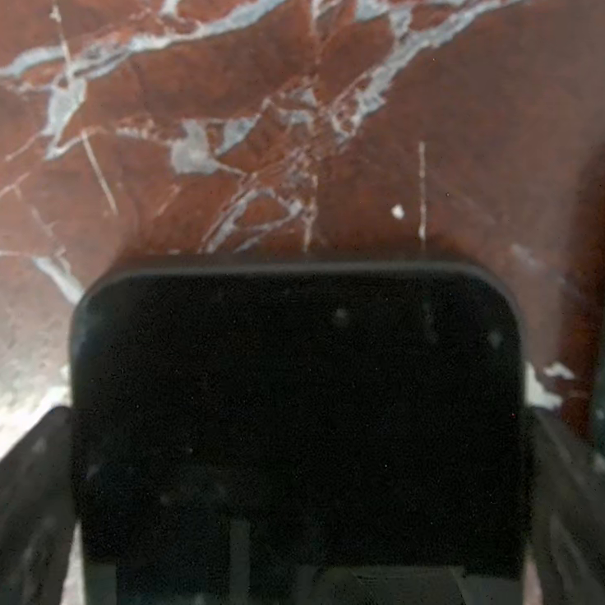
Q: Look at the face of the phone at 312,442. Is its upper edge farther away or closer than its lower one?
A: Closer
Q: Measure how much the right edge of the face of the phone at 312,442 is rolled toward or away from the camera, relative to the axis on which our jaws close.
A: Toward by 1°
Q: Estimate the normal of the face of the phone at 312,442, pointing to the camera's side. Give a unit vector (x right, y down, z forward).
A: (0.00, 0.31, -0.95)
